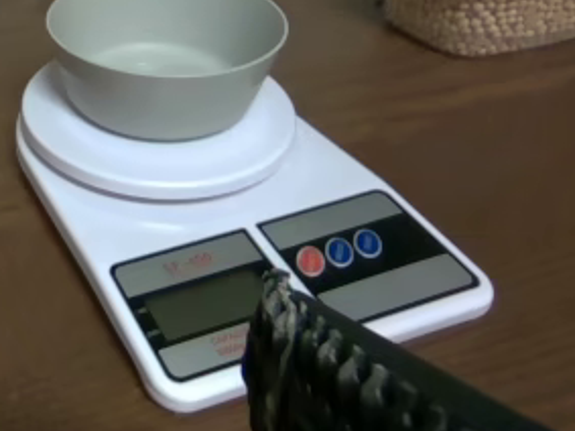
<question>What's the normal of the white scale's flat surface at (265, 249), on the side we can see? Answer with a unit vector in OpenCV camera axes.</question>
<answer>x=0.25, y=-0.67, z=-0.70</answer>
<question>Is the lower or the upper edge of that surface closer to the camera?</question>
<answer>The lower edge.</answer>
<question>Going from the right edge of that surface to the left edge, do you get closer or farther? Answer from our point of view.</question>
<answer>Closer.</answer>
